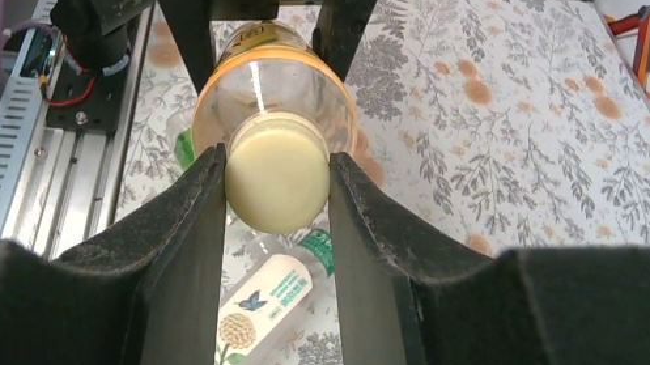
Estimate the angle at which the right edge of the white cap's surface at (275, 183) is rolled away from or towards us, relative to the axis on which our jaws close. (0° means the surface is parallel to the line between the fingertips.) Away by 1°
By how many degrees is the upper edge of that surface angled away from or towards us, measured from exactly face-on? Towards by 21°
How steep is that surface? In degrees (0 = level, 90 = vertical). 49°
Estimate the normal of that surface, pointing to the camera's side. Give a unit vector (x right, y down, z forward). (0.08, 0.36, -0.93)
